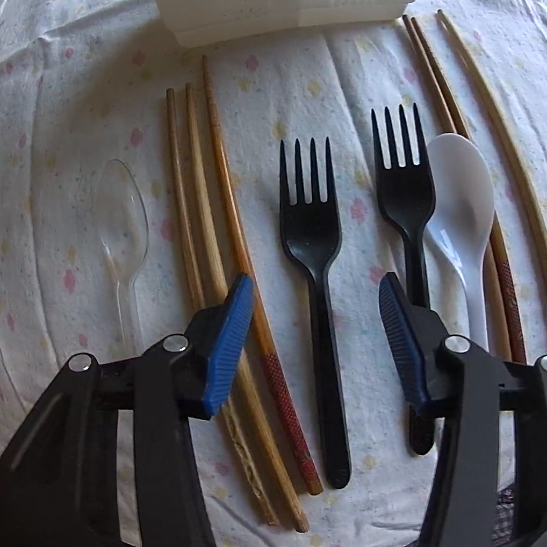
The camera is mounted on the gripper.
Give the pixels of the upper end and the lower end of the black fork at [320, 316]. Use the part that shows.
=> [301, 138] and [340, 489]
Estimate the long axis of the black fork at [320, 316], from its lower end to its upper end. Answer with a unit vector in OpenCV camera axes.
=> x=-0.10, y=-1.00, z=-0.01
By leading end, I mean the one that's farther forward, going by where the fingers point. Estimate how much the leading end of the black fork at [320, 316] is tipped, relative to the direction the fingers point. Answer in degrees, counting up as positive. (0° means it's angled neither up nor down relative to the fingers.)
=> 63
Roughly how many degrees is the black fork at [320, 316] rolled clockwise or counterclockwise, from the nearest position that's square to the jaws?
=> counterclockwise by 7°
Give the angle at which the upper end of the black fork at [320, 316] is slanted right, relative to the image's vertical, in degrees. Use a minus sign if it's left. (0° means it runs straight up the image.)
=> -6
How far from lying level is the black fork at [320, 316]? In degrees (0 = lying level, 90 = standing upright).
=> 0°
